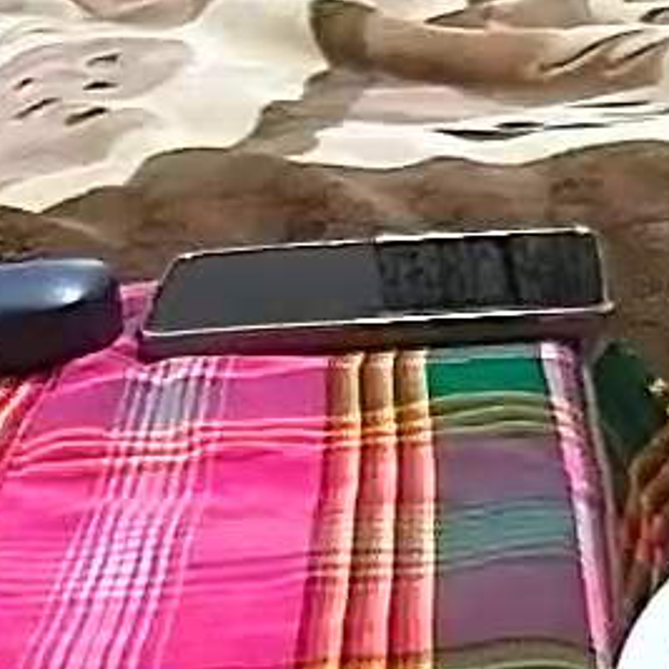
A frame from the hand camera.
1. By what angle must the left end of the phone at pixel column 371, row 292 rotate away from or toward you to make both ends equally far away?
Turn it toward me by 6 degrees
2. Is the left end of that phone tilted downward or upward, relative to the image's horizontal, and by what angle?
Down by 3 degrees
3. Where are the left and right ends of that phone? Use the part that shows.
column 136, row 309 and column 607, row 283
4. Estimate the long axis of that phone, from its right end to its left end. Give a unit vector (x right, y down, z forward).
x=-0.99, y=0.05, z=0.13
